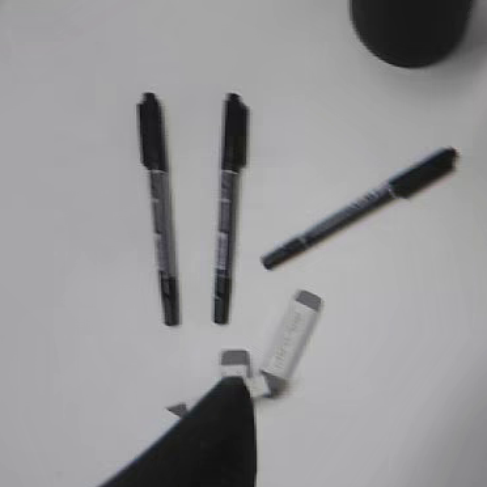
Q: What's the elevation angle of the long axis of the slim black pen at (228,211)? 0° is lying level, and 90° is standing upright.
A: 0°
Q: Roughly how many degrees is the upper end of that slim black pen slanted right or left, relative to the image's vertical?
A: Right by 5°
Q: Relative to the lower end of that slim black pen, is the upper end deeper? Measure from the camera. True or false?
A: True
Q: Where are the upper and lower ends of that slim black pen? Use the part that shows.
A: (238,95) and (219,324)
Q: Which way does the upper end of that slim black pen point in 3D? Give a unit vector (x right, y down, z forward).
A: (0.08, -0.98, 0.20)
